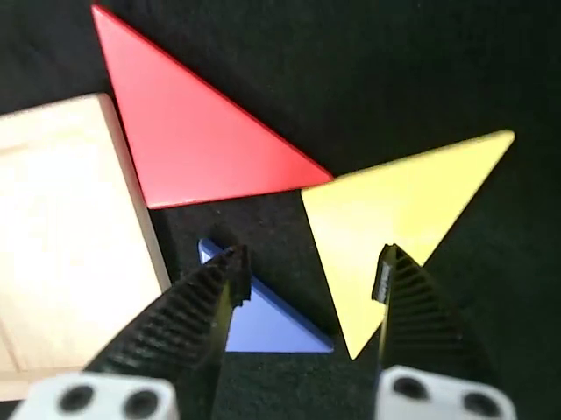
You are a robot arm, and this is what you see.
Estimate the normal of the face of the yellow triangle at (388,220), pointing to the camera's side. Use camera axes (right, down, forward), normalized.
[-0.12, 0.27, -0.96]
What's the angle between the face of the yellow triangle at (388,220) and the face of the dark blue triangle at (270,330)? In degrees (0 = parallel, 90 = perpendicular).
5°
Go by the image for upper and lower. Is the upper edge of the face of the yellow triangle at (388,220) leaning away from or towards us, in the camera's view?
Towards us
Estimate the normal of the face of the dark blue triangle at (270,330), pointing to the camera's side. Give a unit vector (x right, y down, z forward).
[-0.15, 0.34, -0.93]
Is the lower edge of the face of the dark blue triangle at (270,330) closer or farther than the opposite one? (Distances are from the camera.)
Farther
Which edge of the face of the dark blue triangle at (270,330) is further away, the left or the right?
The left edge
